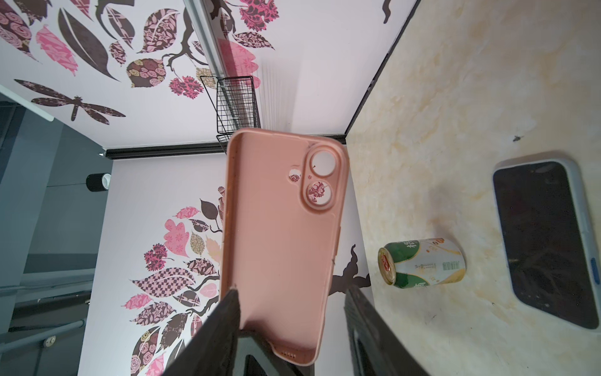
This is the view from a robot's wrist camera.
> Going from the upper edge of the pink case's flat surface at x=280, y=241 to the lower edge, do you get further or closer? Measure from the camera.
Further.
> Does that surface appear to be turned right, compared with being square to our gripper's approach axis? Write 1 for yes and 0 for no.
0
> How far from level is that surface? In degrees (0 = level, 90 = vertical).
74°.
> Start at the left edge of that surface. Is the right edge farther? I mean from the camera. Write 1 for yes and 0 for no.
0
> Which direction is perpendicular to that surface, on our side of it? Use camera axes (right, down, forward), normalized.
[-0.16, 0.23, -0.96]
